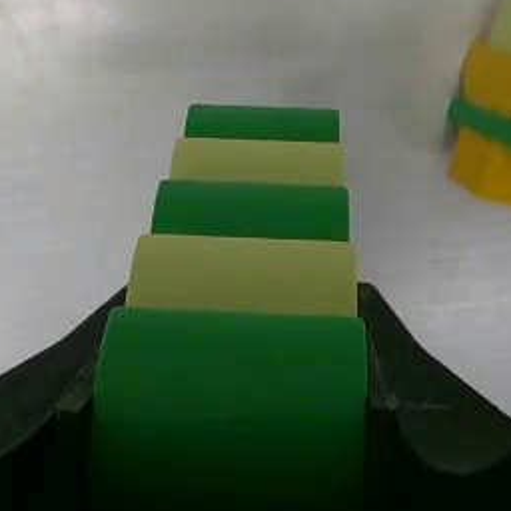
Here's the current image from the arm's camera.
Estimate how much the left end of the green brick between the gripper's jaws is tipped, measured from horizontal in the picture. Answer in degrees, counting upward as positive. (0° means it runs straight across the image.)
3
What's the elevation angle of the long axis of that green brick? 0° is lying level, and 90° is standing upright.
5°
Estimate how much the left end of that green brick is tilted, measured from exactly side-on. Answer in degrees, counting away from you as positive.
-3
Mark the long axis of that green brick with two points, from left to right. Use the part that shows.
(151, 205) and (349, 215)
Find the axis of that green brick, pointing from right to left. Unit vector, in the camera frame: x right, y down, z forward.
x=-1.00, y=-0.05, z=-0.06
